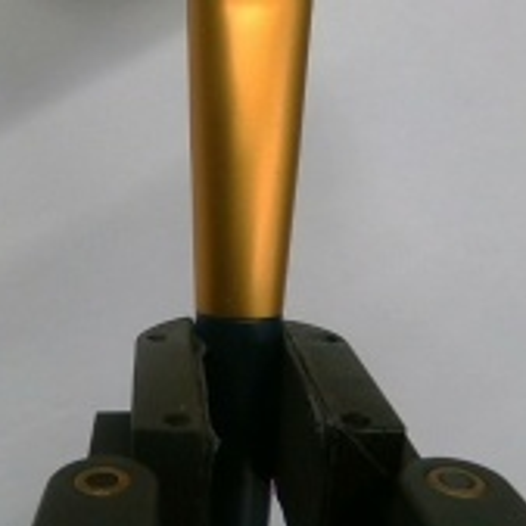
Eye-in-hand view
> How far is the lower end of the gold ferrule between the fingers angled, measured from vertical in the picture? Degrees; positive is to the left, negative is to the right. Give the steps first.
Ends: lower column 239, row 316; upper column 247, row 0
Result: 1
